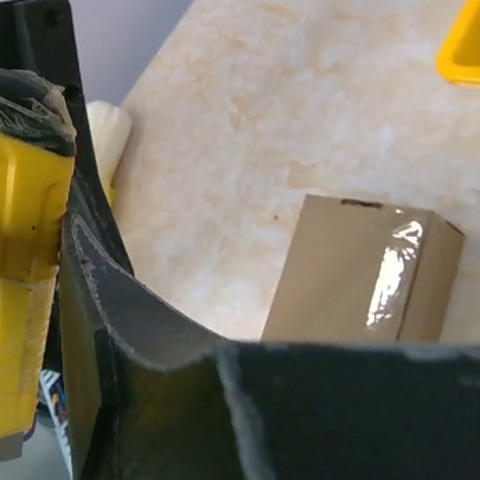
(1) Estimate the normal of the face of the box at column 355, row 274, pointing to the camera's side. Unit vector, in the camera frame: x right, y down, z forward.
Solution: x=-0.58, y=-0.31, z=-0.76
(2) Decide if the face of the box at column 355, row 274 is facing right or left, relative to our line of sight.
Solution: Left.
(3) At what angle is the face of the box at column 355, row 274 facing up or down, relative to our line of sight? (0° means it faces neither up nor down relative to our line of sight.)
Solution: Up by 17°.
